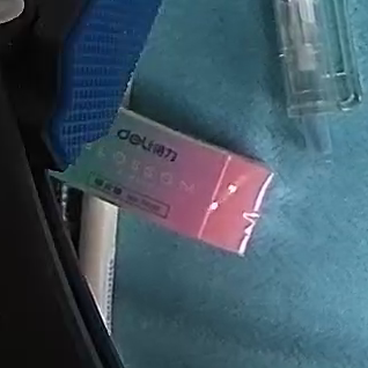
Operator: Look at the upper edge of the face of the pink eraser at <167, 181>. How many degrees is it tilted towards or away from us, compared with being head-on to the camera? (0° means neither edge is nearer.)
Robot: Towards by 8 deg
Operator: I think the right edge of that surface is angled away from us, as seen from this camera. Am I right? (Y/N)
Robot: N
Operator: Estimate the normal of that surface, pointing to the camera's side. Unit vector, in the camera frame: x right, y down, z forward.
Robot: [-0.14, 0.15, -0.98]
